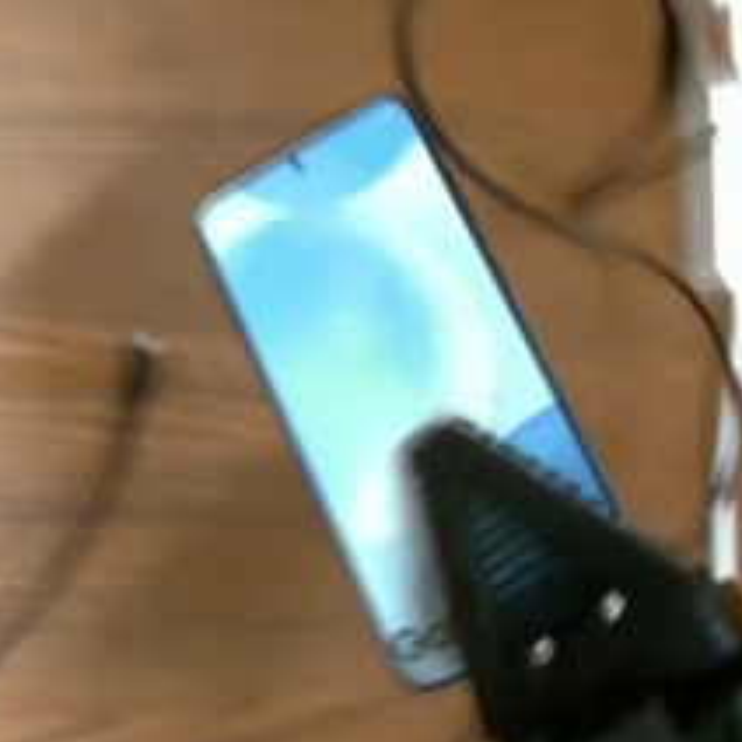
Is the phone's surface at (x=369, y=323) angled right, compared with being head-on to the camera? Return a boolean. false
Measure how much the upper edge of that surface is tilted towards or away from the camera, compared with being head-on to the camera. away from the camera by 3°
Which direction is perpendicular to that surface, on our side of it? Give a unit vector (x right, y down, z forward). x=-0.27, y=0.00, z=-0.96
